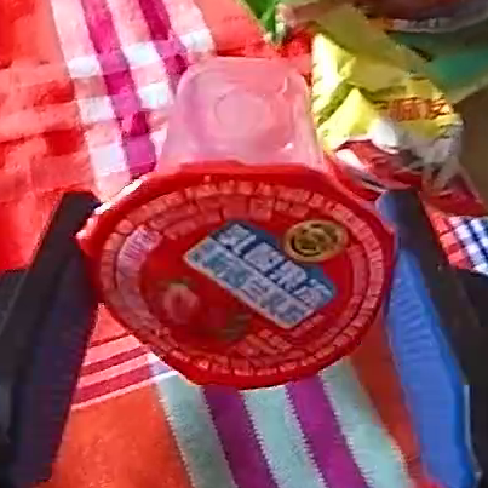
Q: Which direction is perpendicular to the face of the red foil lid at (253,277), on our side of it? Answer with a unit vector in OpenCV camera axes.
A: x=0.05, y=0.61, z=-0.79
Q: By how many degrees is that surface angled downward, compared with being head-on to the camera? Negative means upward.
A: 40
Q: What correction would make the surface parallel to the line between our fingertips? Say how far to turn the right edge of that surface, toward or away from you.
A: turn it toward me by 2 deg
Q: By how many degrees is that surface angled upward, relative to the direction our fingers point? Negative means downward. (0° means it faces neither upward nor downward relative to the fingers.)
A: -5
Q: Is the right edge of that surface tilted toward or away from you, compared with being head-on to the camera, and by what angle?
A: away by 5 deg
